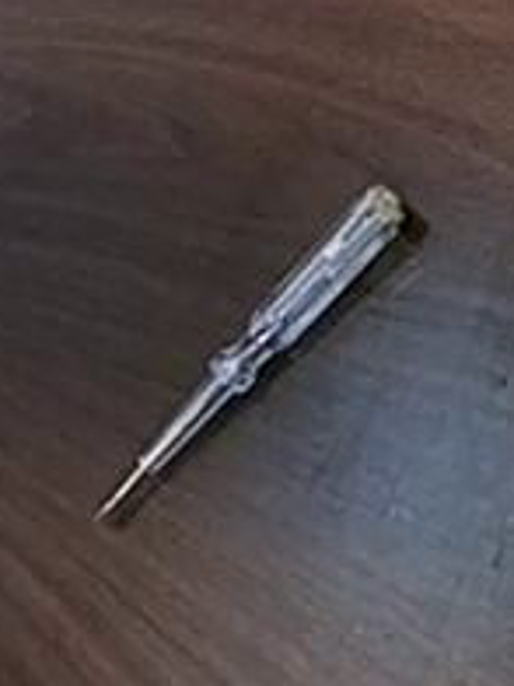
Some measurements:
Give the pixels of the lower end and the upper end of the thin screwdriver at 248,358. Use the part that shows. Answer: 98,518 and 395,195
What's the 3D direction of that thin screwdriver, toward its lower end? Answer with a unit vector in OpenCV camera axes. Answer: (-0.67, 0.72, 0.15)
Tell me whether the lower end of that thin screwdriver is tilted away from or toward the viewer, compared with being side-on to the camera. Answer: Away from the viewer
